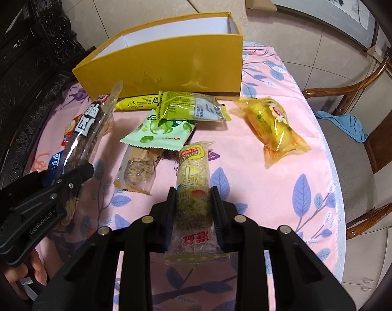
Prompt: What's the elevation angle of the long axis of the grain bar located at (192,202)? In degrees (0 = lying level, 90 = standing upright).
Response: 18°.

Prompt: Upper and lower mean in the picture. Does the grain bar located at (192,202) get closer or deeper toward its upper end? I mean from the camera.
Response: Deeper.

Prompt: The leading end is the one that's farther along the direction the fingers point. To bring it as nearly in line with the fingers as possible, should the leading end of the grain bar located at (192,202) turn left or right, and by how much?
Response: Turn it 2° right.

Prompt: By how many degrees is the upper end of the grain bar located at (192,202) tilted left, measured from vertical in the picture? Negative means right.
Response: 2

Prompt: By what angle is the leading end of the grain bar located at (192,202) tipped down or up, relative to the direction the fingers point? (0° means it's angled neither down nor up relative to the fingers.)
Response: 28° up.

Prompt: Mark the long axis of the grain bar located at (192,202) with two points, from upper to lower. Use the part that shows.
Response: (191,141) and (194,263)

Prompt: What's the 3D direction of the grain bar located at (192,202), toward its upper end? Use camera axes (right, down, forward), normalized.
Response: [-0.04, -0.69, 0.72]

